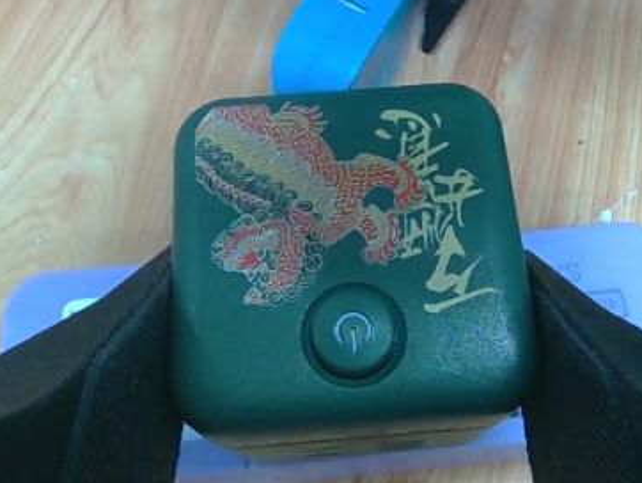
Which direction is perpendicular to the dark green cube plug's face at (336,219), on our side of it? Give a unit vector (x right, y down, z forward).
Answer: x=-0.04, y=-0.32, z=-0.95
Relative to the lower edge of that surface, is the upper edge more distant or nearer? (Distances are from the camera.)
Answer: more distant
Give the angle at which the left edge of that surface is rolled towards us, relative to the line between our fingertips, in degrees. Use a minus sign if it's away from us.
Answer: 1
